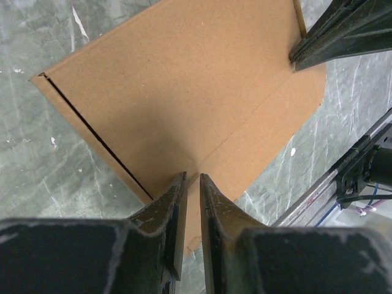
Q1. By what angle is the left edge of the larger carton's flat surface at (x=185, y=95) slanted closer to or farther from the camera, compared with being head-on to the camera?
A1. Closer to the camera by 31°.

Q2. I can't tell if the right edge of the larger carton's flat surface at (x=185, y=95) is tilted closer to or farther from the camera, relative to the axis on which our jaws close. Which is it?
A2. Farther from the camera.

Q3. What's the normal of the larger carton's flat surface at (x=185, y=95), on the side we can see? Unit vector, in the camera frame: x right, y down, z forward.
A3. (0.55, 0.17, -0.82)

